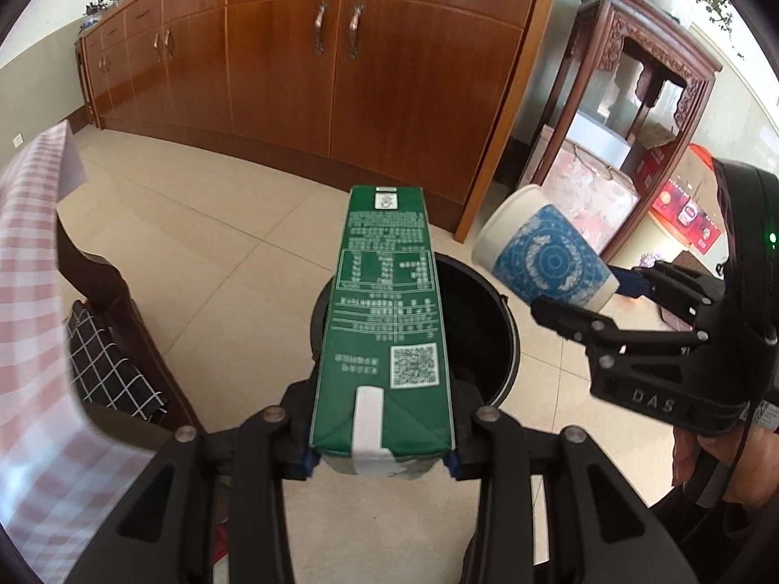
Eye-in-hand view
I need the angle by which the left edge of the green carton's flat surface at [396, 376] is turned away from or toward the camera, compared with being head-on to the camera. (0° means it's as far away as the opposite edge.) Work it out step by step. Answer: Normal (right, down, forward): x=0.04, y=-0.64, z=-0.77
Result: 4° toward
